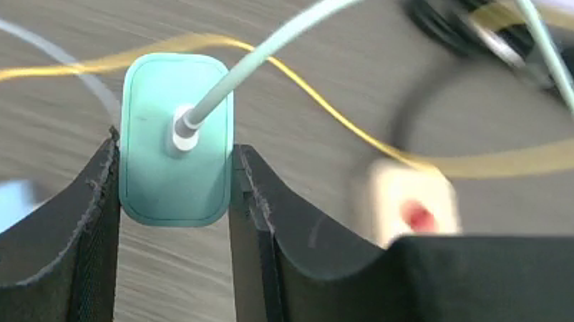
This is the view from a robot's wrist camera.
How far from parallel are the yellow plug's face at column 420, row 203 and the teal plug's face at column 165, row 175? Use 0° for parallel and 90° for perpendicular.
24 degrees
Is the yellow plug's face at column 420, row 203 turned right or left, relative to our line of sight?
right
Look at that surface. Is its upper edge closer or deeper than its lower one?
deeper
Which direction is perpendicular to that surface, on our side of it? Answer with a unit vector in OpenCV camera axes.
(0.30, -0.34, -0.89)
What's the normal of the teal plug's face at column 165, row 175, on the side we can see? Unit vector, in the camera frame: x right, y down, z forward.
(0.16, 0.03, -0.99)
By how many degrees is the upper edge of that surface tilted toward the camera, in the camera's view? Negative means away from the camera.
3
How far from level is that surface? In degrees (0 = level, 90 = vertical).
24 degrees
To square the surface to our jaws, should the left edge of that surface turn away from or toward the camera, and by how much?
turn it toward the camera by 1 degree
